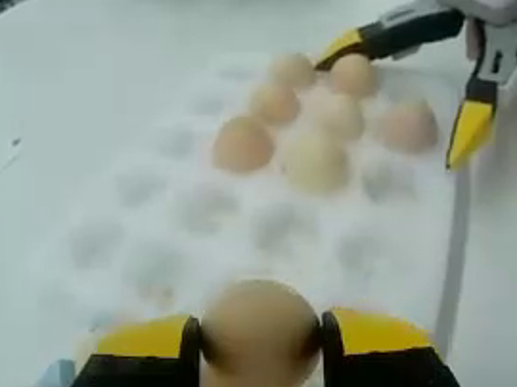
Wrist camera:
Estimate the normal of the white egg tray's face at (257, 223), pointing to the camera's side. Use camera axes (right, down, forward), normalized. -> x=-0.09, y=-0.69, z=-0.72
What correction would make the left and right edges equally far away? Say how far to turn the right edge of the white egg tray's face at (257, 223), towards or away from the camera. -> Turn it away from the camera by 7°.
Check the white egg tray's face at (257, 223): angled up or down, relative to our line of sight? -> Up.
